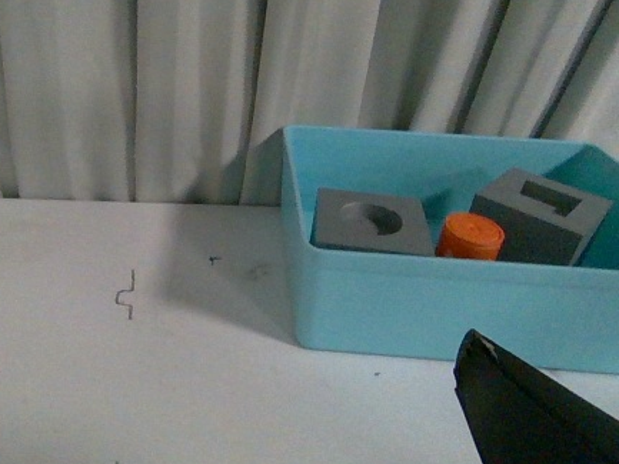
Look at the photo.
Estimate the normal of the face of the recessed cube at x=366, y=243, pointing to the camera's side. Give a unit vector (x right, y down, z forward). (0.10, -0.79, -0.60)
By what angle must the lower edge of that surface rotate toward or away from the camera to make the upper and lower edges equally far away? Turn it 52 degrees away from the camera.
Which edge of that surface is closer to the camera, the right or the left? Left.
